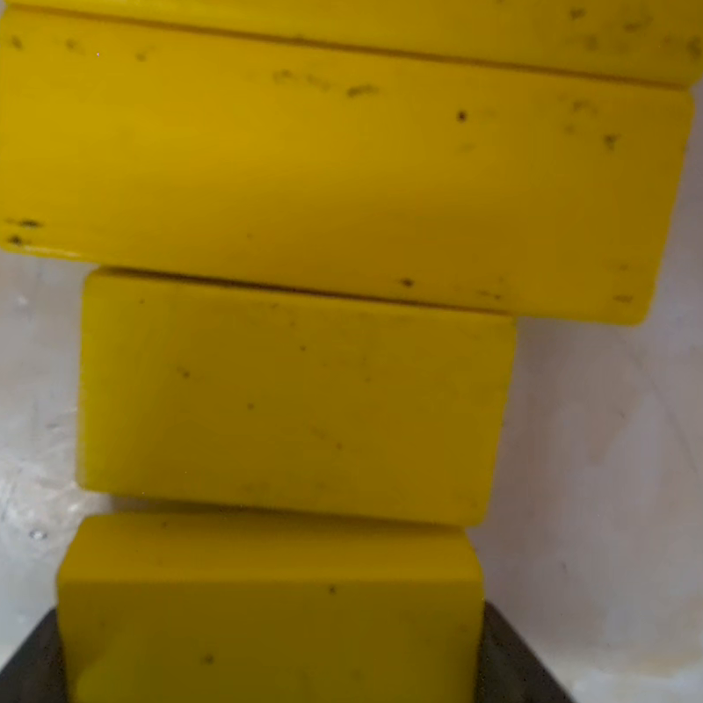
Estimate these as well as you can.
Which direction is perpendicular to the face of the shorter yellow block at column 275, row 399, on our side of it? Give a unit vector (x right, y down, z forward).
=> x=0.17, y=0.27, z=-0.95
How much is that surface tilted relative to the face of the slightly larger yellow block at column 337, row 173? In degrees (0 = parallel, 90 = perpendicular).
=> 0°
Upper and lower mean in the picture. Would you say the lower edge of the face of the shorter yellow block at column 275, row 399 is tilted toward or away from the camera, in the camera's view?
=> Away from the camera
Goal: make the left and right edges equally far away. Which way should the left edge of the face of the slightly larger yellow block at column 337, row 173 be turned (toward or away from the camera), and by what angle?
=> Turn it 8° away from the camera
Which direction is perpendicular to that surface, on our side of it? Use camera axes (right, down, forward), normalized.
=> x=0.17, y=0.27, z=-0.95
